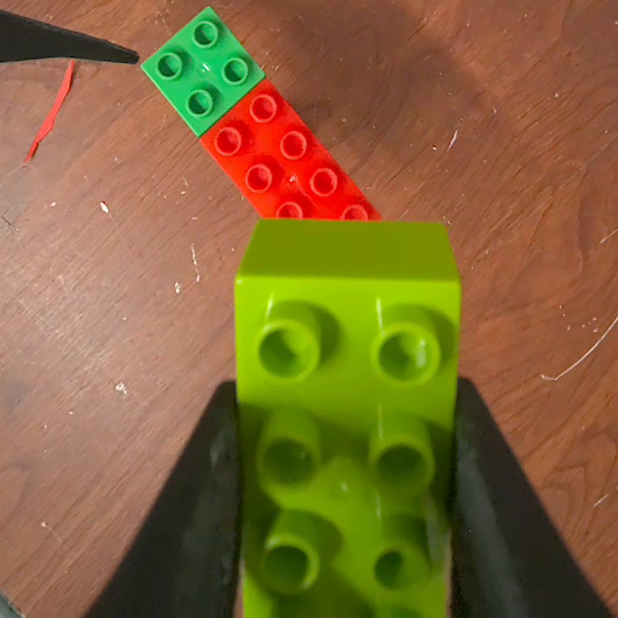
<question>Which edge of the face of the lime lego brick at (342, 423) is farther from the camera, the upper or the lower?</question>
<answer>lower</answer>
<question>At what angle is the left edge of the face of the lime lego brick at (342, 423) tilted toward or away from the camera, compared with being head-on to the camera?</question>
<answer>3° away</answer>
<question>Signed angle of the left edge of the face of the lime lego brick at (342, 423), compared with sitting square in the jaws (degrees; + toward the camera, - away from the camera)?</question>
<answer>-1</answer>
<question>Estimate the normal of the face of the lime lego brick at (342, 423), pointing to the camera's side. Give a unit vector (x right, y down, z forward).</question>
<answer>x=-0.09, y=0.41, z=-0.91</answer>
